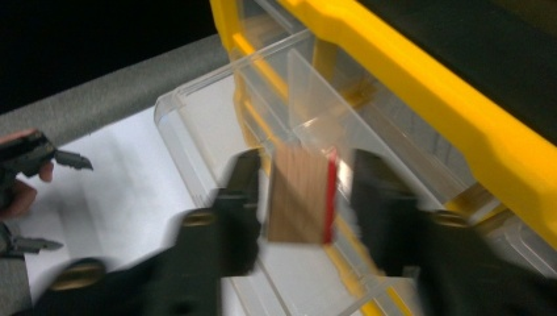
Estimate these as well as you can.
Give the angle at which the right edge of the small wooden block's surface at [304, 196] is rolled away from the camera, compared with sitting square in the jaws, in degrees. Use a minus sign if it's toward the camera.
-5

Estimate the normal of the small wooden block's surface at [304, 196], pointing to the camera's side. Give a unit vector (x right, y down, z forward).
[-0.08, 0.01, -1.00]

